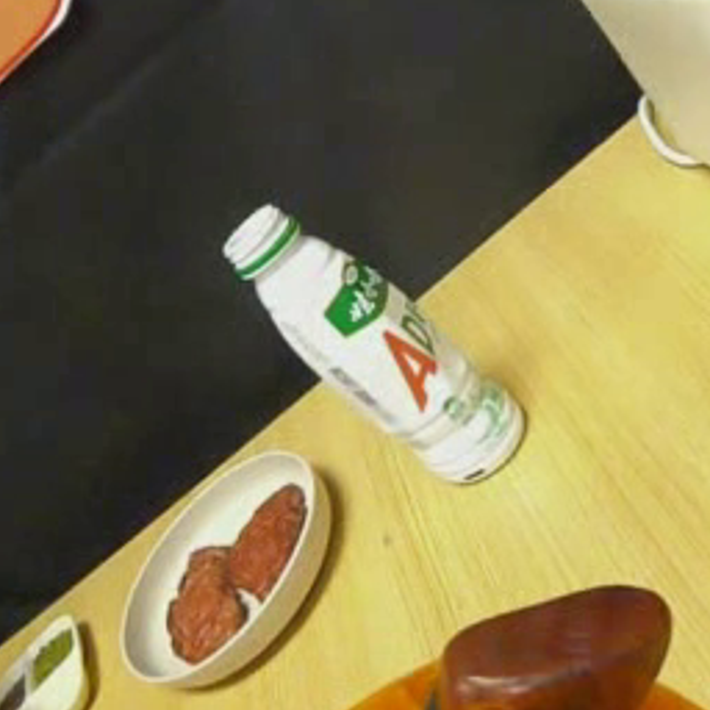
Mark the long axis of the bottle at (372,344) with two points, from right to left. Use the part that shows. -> (505,463) and (242,222)
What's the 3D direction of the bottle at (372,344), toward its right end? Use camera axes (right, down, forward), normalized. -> x=0.68, y=0.69, z=0.26
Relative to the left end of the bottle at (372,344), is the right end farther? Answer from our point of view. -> yes
